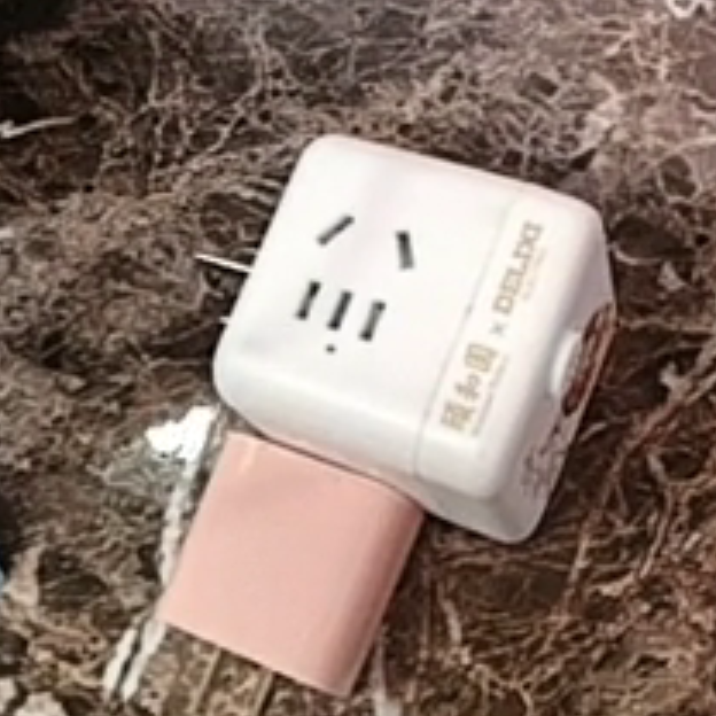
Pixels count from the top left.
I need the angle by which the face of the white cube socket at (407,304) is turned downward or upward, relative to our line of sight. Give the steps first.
Normal (right, down, forward): (-0.27, -0.34, -0.90)
Result: Up by 23 degrees.
